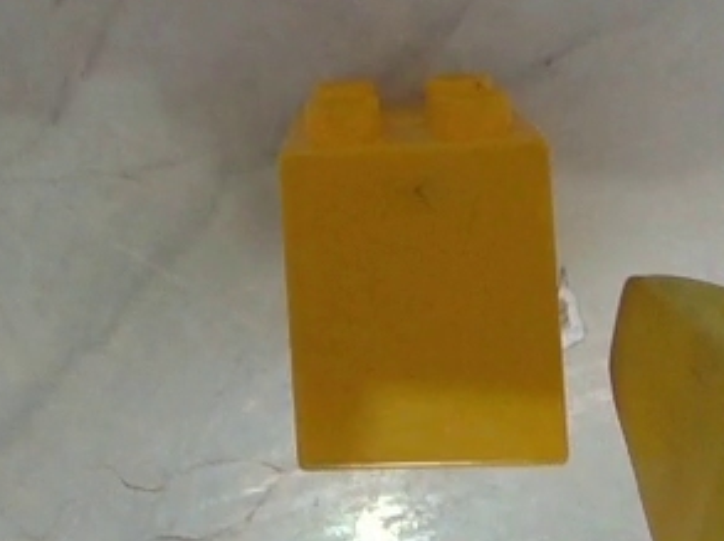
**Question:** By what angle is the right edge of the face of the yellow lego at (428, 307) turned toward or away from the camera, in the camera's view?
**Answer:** 5 degrees away

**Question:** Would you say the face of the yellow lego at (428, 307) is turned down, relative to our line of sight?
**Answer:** yes

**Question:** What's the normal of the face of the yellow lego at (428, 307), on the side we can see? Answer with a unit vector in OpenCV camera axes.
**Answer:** (0.01, 0.27, -0.96)

